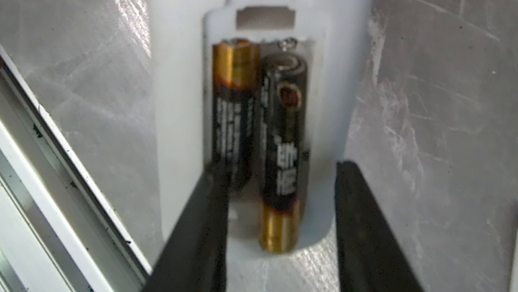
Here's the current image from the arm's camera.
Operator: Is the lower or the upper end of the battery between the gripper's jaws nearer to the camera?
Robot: Upper.
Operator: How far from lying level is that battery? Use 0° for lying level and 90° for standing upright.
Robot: 12°.
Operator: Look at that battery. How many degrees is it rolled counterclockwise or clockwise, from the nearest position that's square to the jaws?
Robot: 2° clockwise.
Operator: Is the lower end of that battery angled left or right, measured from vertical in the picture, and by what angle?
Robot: 2° left.
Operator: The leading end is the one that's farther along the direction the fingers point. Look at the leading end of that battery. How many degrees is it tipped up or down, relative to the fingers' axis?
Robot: 73° up.
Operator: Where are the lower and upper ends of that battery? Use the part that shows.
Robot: column 277, row 252 and column 284, row 53
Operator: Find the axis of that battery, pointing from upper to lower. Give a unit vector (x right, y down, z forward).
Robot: x=-0.01, y=0.83, z=0.55
